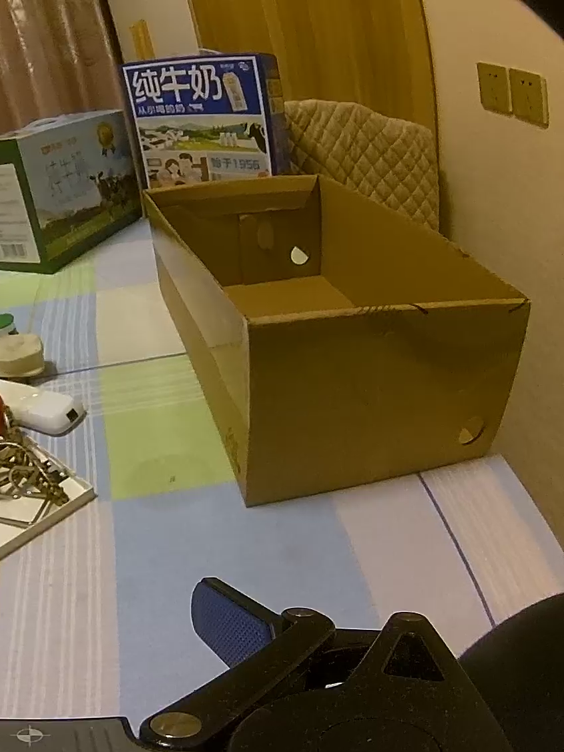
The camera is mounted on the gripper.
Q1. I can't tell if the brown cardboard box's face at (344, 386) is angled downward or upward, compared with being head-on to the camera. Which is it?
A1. down

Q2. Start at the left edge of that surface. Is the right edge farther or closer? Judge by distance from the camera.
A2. farther

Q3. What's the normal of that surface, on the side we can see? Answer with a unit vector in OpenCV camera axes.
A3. x=0.34, y=0.52, z=-0.78

